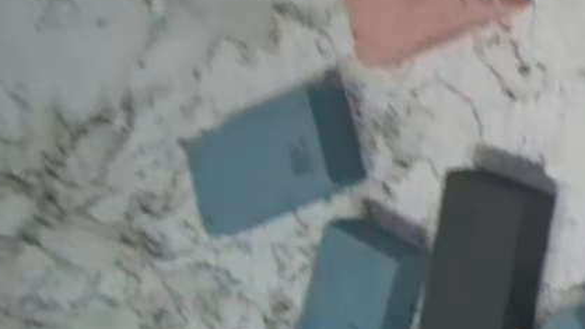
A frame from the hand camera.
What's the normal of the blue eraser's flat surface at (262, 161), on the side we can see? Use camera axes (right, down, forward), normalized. x=-0.79, y=0.06, z=-0.60
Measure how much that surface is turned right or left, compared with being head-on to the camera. left by 54°
